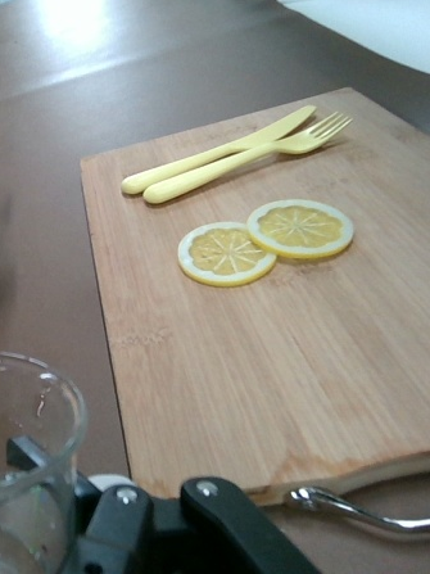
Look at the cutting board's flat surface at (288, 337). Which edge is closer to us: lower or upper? the lower edge
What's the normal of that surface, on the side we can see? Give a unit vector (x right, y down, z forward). x=-0.06, y=-0.73, z=-0.68
